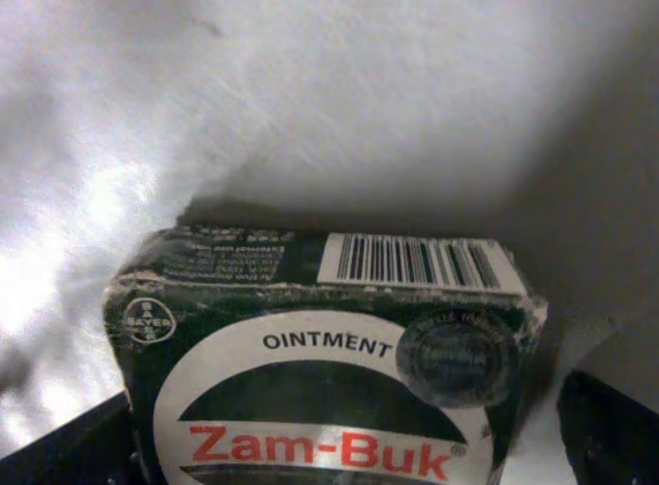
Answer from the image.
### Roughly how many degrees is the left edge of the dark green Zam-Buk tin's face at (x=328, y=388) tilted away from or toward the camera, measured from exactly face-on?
7 deg away

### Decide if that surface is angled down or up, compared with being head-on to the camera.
Down

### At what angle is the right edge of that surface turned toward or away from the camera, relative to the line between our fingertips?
1 deg toward

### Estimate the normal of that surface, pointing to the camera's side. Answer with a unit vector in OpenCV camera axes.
[-0.10, 0.33, -0.94]

